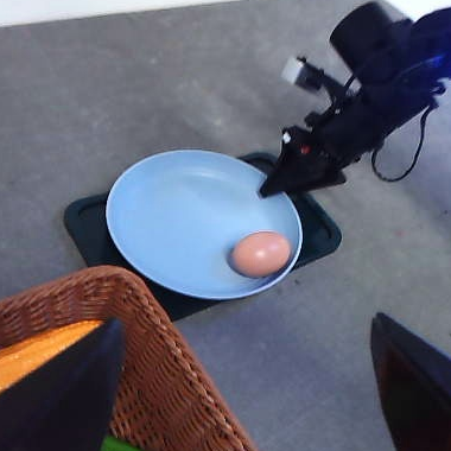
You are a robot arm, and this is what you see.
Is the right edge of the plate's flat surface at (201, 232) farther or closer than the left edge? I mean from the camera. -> Farther.
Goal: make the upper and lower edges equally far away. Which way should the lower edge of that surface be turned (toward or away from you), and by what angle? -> Turn it 41° away from me.
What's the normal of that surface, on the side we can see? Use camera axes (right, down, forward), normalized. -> (0.20, -0.65, -0.73)
